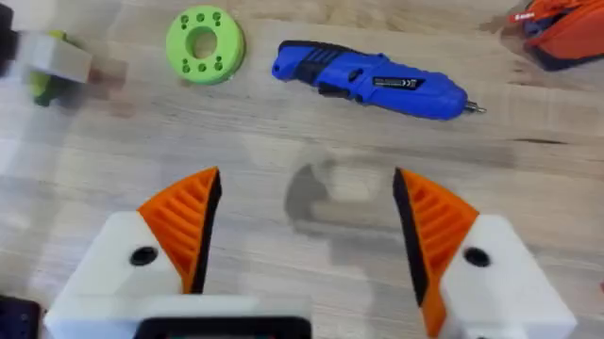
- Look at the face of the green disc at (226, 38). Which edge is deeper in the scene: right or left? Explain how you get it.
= Normal (right, down, forward): [-0.14, 0.00, -0.99]
Result: Left.
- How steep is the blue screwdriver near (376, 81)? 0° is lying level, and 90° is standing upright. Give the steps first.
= Ends: right (485, 112); left (275, 52)
Axis, left to right (right, down, forward): [0.94, 0.31, -0.14]
Up: [-0.12, 0.01, -0.99]
Result: 2 deg.
